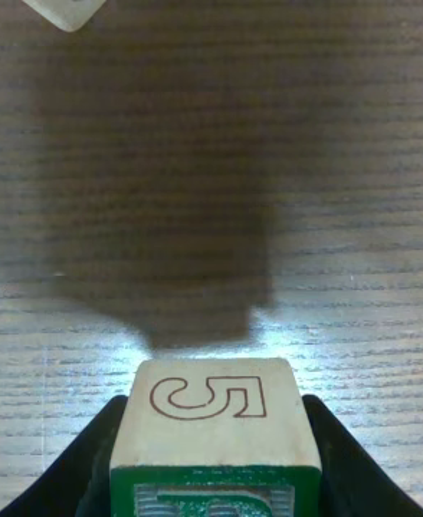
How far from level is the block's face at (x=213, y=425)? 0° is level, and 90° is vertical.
85°
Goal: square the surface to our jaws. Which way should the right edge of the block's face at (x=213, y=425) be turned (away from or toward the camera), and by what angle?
turn it toward the camera by 1°
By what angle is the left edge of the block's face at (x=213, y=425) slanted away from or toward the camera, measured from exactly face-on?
toward by 2°
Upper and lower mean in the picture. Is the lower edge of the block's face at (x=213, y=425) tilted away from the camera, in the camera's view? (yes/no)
no
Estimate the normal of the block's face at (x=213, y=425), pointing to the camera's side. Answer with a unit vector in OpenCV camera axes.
(0.02, -0.93, -0.36)
